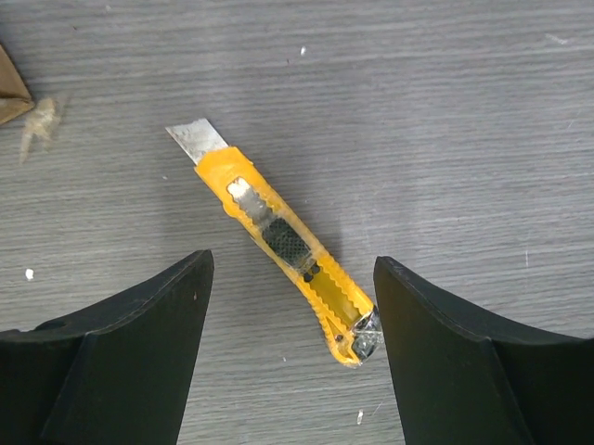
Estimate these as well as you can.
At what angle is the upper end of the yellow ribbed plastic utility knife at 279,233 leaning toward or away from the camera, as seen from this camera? Toward the camera by 4 deg.
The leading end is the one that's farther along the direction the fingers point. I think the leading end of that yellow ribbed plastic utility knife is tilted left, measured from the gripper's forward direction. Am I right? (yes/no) Yes.
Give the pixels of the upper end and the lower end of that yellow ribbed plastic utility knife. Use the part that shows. 179,118 and 378,347
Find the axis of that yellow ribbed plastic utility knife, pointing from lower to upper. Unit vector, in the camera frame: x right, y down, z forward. x=-0.65, y=-0.76, z=-0.07
